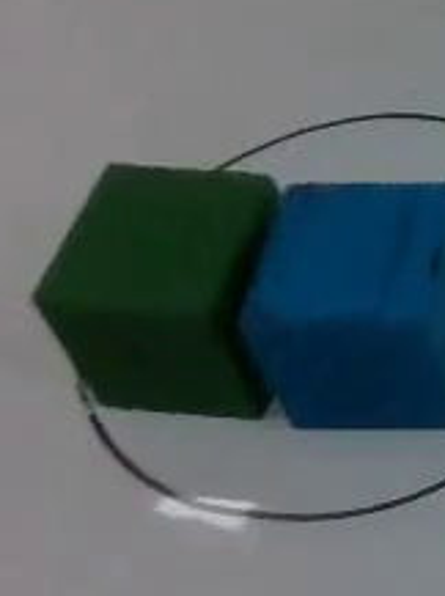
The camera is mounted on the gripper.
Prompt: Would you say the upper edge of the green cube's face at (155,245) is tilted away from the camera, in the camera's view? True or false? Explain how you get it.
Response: Normal (right, down, forward): (-0.31, -0.62, -0.72)
Result: True.

